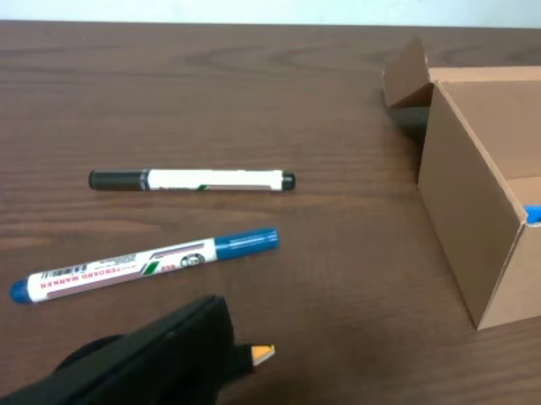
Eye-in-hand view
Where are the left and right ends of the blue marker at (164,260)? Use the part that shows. (10,292) and (278,236)
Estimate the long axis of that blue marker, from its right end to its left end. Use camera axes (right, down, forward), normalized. [-0.98, 0.17, -0.06]
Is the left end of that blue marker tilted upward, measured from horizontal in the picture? Nope
